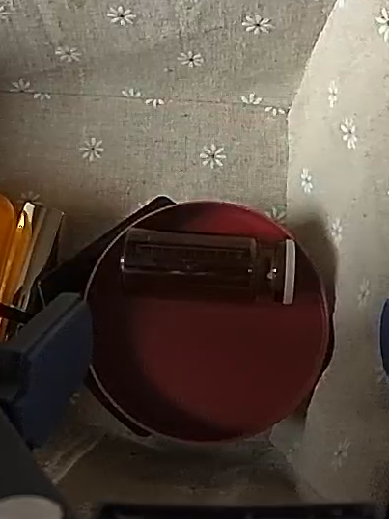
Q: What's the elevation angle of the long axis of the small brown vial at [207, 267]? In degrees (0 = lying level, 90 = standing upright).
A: 2°.
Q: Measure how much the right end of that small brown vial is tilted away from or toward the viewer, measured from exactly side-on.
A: 6° toward.
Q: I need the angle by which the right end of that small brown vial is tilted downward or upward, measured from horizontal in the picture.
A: 4° down.
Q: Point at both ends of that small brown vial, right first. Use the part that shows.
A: [295, 272] and [119, 261]
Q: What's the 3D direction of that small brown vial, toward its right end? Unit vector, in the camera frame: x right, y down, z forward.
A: [0.99, 0.06, -0.12]
